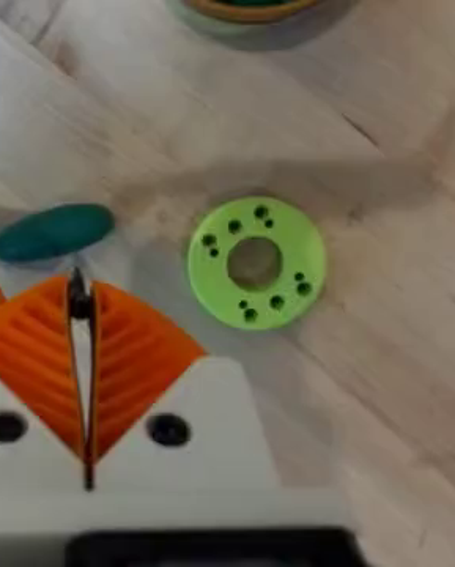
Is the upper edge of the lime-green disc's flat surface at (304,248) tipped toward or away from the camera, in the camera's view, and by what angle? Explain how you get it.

Normal (right, down, forward): [0.06, 0.12, -0.99]
Result: 4 deg toward

